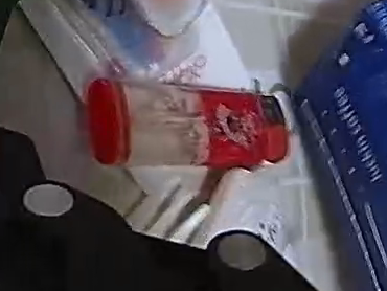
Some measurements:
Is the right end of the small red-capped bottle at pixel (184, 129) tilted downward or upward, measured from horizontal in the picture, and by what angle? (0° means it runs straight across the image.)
7 degrees down
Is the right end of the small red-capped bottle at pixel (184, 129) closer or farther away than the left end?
Farther away
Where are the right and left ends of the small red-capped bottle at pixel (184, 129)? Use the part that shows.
(291, 141) and (77, 113)
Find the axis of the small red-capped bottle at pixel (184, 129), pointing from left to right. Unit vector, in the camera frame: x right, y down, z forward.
[0.69, 0.10, 0.72]
